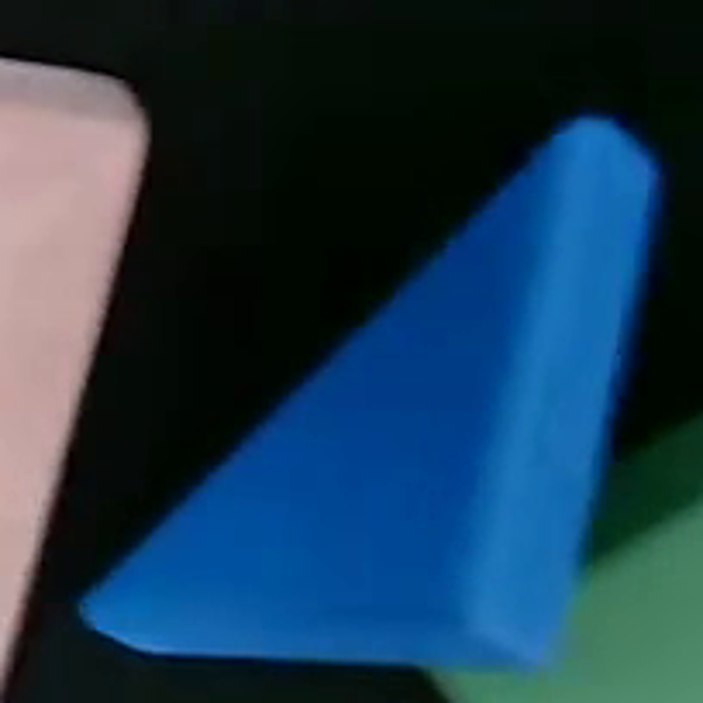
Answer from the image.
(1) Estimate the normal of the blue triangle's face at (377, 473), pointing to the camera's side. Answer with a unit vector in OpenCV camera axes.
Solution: x=-0.69, y=-0.42, z=-0.59
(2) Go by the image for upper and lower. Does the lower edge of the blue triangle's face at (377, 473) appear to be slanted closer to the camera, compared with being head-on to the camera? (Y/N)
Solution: Y
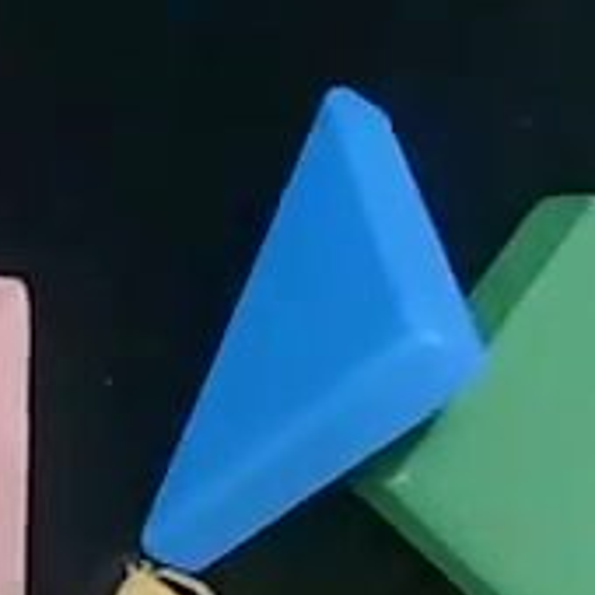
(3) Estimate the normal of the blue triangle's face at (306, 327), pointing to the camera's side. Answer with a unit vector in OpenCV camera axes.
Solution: x=-0.58, y=-0.38, z=-0.72
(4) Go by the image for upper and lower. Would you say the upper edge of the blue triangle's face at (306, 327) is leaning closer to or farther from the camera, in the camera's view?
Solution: Farther.
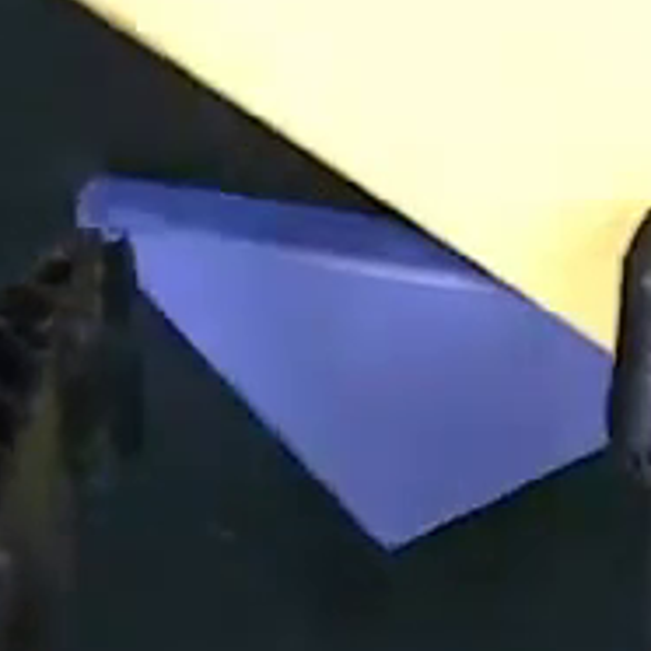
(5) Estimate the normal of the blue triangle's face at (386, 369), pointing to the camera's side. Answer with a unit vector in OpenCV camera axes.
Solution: x=-0.09, y=0.58, z=-0.81
